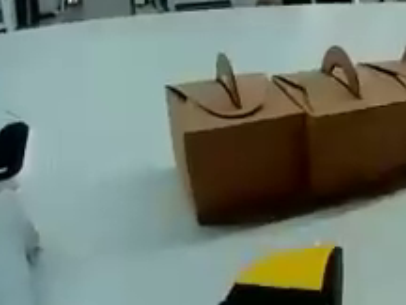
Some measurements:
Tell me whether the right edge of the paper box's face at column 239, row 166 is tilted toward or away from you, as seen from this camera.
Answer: away
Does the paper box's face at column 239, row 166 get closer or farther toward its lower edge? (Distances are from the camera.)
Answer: farther
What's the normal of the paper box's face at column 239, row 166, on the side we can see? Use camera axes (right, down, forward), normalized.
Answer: [0.18, 0.47, -0.87]
